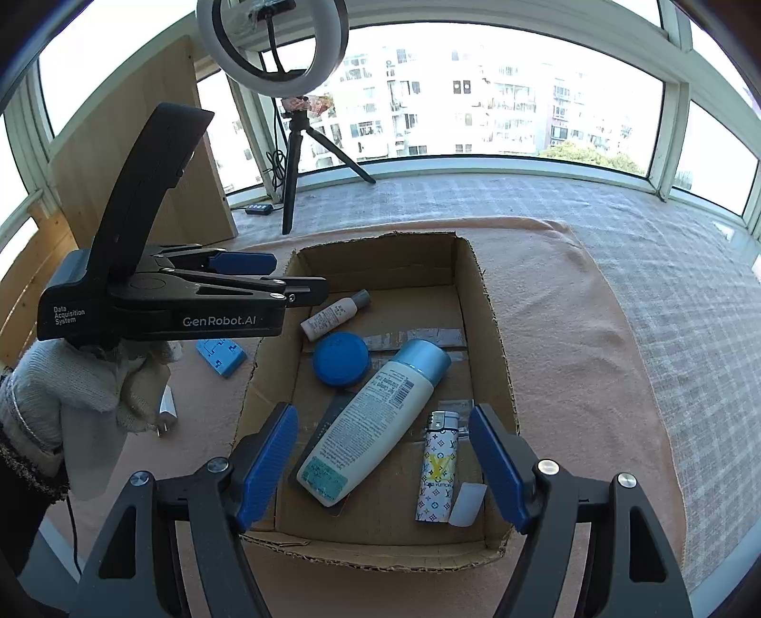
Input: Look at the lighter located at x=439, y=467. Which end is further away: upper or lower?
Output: upper
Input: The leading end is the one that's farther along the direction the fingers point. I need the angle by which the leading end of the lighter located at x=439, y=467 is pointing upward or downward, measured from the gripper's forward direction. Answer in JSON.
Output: {"direction": "up", "degrees": 41}
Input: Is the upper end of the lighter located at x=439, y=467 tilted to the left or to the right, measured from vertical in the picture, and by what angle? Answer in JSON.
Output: {"direction": "right", "degrees": 6}
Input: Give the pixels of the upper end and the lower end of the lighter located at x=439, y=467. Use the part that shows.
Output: x=443, y=411 and x=432, y=522
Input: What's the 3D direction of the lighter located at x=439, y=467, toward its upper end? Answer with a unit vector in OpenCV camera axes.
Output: [0.15, -0.77, 0.61]
